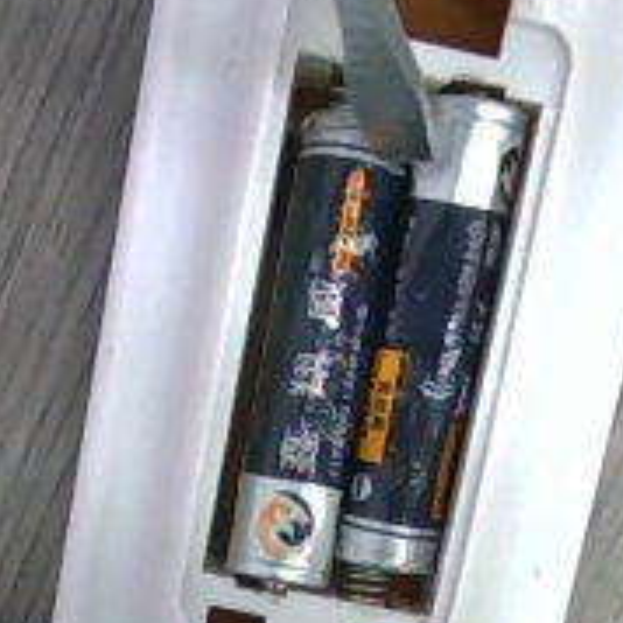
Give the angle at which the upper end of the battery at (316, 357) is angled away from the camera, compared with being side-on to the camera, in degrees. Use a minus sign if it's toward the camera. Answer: 2
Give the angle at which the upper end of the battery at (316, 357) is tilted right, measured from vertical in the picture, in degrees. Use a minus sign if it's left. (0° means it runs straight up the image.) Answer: 10
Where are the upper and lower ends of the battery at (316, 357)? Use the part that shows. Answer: (361, 109) and (274, 586)
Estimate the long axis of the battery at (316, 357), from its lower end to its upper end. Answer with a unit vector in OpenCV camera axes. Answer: (0.18, -0.98, 0.07)
